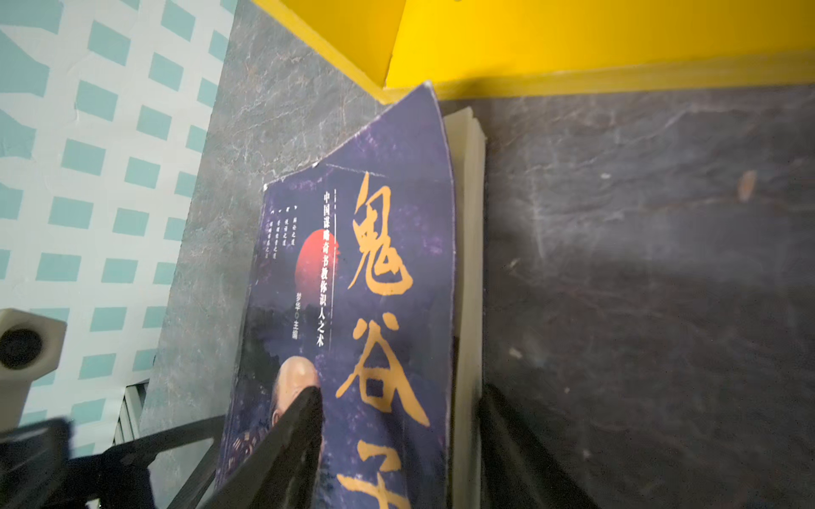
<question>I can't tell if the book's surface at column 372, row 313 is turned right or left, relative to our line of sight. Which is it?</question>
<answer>left</answer>
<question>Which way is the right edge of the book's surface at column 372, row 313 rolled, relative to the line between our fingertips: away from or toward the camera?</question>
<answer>toward the camera</answer>
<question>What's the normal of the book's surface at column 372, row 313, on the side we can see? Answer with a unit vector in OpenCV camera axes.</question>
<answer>(-0.64, -0.09, -0.76)</answer>
